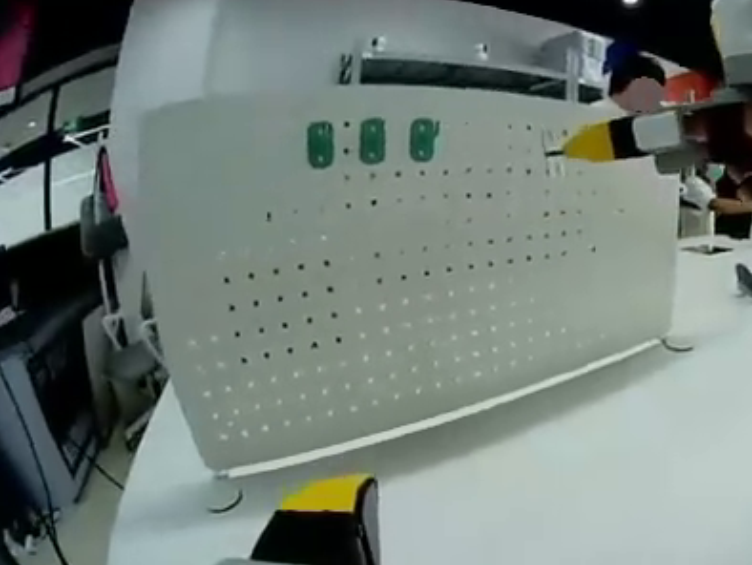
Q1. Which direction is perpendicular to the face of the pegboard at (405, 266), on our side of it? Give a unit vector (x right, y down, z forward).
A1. [0.22, 0.19, -0.96]

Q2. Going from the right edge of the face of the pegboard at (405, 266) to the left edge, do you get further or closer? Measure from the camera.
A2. closer

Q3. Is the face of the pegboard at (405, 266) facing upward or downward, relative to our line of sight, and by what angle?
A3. downward by 9°

